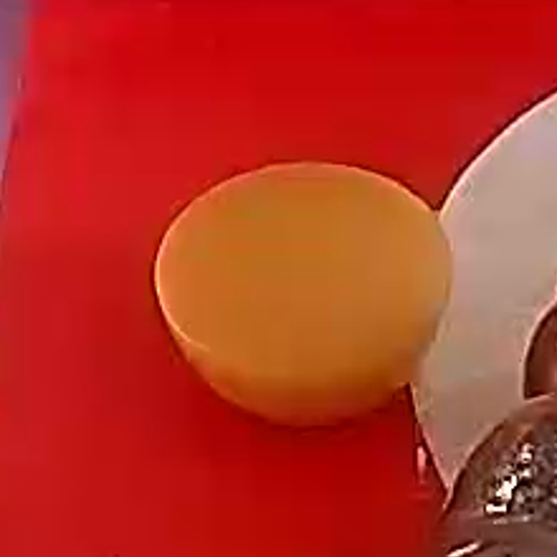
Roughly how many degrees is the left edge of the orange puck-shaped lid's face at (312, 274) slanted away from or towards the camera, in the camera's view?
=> Away from the camera by 2°.
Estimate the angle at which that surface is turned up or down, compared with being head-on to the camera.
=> Up by 39°.
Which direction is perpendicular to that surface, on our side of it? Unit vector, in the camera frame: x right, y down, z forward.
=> x=-0.04, y=-0.63, z=-0.77
